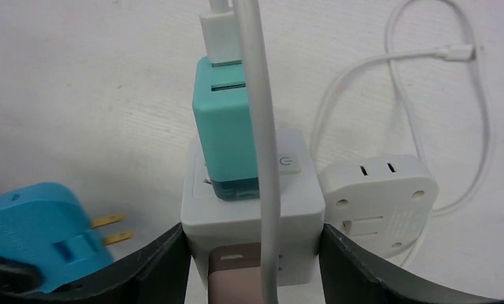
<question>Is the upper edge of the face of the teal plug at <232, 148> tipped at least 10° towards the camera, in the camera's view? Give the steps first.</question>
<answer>Normal (right, down, forward): (0.06, 0.58, -0.81)
Result: Yes.</answer>
